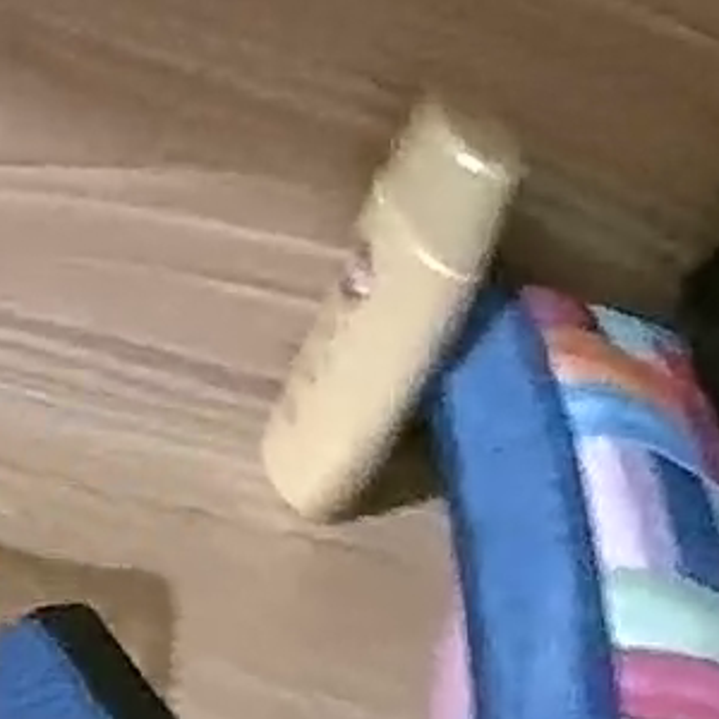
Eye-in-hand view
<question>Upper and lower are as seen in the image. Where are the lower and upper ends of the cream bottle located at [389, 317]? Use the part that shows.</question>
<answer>[287, 509] and [480, 119]</answer>
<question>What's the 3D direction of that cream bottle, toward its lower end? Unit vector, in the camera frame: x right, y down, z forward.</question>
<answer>x=-0.40, y=0.74, z=0.54</answer>
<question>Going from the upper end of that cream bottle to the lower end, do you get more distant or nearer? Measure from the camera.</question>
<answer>more distant</answer>
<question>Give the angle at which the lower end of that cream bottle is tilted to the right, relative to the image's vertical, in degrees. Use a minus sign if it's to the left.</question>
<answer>-26</answer>
